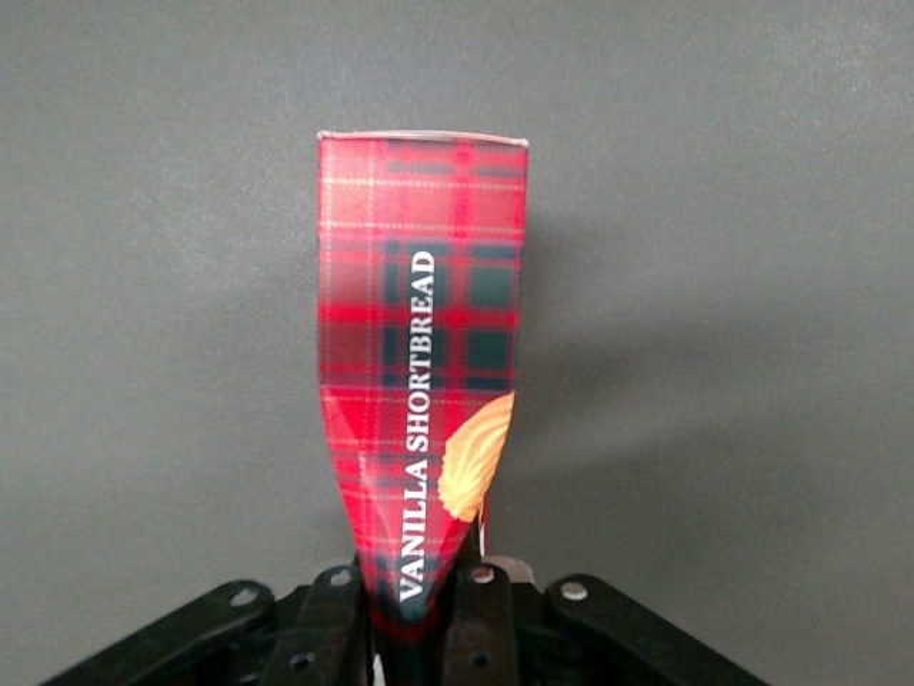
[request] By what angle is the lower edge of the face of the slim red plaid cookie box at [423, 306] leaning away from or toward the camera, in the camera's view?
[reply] away by 4°
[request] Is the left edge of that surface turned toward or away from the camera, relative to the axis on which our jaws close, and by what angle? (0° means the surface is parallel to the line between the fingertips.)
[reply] toward by 1°
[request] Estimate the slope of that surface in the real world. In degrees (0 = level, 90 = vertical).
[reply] 2°
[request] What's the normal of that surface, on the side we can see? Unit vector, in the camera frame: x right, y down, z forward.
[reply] x=0.01, y=0.13, z=-0.99
